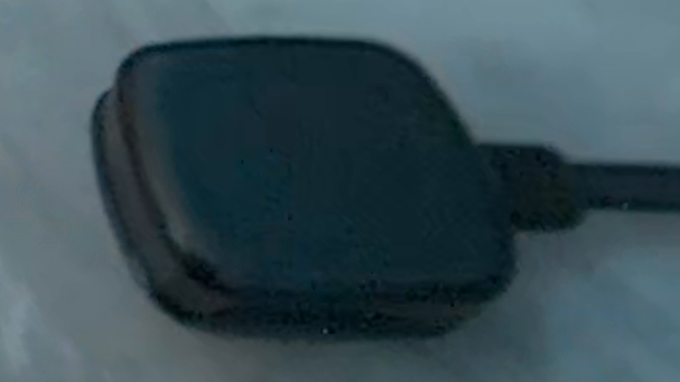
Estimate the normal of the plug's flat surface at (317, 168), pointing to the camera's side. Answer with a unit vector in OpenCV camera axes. x=0.24, y=-0.36, z=-0.90
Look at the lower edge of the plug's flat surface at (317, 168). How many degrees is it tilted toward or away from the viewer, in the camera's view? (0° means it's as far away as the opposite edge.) 22 degrees toward the viewer
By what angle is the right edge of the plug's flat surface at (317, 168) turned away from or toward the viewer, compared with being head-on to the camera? 14 degrees away from the viewer
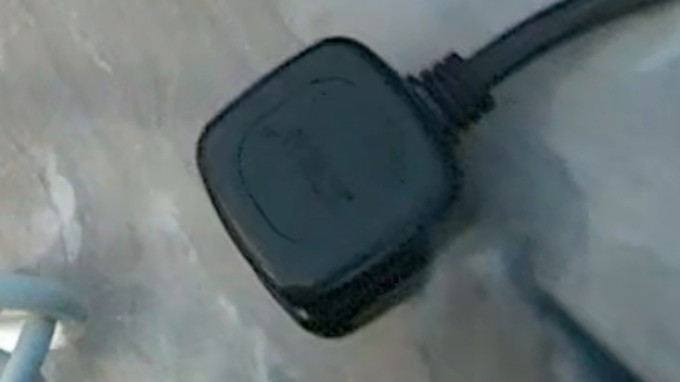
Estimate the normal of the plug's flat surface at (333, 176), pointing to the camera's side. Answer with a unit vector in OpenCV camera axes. x=-0.22, y=-0.22, z=-0.95
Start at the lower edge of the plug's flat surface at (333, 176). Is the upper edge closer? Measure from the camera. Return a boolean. False
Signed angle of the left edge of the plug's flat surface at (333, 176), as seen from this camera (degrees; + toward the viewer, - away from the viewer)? -13
